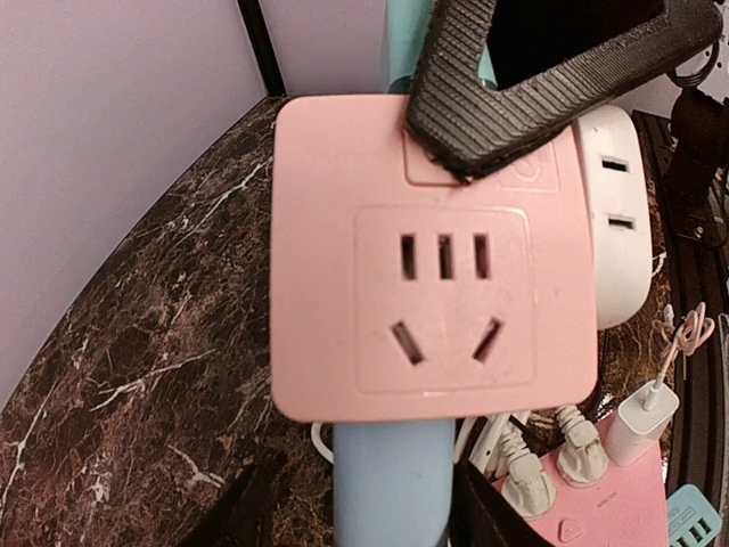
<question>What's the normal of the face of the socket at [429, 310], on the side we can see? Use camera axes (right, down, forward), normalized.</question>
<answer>(0.00, -0.10, -0.99)</answer>
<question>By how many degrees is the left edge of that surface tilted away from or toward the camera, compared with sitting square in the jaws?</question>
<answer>Away from the camera by 1°</answer>
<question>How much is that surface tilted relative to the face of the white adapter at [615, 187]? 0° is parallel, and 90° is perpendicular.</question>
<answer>0°</answer>
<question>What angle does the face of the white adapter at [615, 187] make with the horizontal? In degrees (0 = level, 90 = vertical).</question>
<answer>35°</answer>
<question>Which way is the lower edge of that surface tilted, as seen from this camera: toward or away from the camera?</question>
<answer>Toward the camera</answer>
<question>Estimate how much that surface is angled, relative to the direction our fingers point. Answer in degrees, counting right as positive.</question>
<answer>-1</answer>
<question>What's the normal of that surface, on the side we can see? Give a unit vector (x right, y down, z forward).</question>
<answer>(0.00, -0.10, -0.99)</answer>
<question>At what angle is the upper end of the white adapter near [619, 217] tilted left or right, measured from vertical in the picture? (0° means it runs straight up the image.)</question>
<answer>Left by 5°</answer>
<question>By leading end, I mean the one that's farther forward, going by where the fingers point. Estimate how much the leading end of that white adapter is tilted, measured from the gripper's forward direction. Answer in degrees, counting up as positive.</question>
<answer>64</answer>
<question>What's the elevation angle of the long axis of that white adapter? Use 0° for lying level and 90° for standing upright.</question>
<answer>37°</answer>
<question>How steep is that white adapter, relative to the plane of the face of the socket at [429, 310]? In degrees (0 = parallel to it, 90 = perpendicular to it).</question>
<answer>4°</answer>
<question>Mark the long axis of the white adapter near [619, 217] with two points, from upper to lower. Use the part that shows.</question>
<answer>[602, 106] and [623, 329]</answer>
